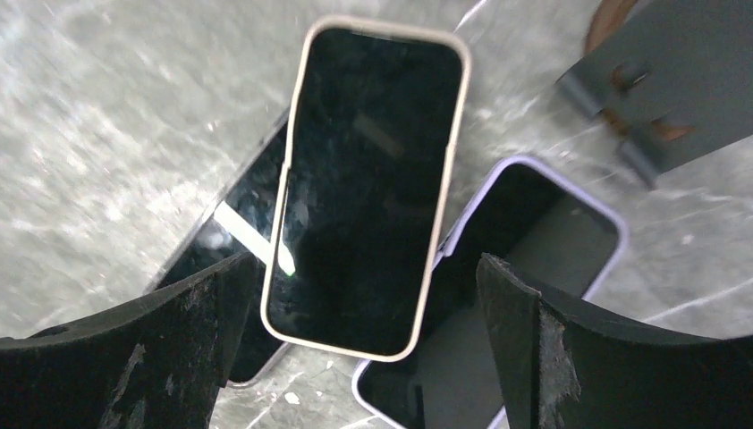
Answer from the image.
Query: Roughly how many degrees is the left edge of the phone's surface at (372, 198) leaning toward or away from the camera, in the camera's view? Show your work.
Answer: Normal (right, down, forward): [-0.09, 0.10, -0.99]
Result: Away by 6°
